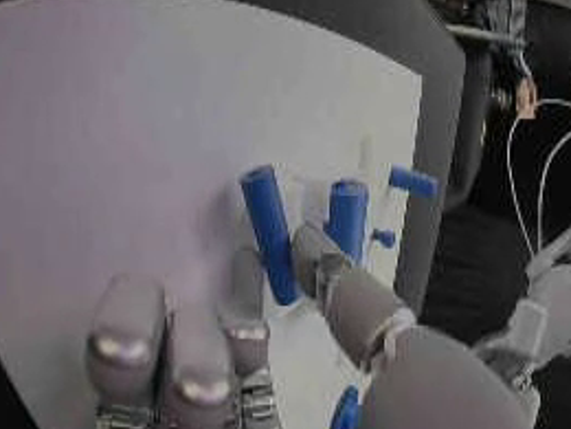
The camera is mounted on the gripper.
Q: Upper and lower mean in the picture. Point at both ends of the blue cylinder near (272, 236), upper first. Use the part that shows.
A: (257, 168) and (287, 304)
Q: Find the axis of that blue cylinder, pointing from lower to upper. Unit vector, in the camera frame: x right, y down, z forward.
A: [-0.20, -0.86, -0.48]
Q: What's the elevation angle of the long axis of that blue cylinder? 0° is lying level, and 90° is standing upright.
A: 3 deg
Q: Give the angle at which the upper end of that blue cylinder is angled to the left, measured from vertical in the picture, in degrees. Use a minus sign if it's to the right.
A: 13
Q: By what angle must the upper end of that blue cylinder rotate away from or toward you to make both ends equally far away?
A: turn it away from me by 32 deg
